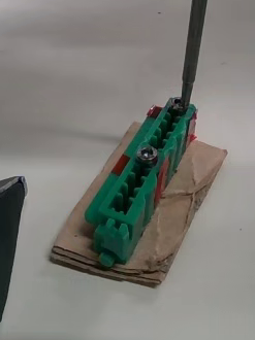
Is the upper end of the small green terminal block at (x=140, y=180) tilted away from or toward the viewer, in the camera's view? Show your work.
Ends: upper (x=184, y=100); lower (x=95, y=261)
Axis, lower to upper (right, down, forward): (0.43, -0.72, 0.54)
Result: away from the viewer
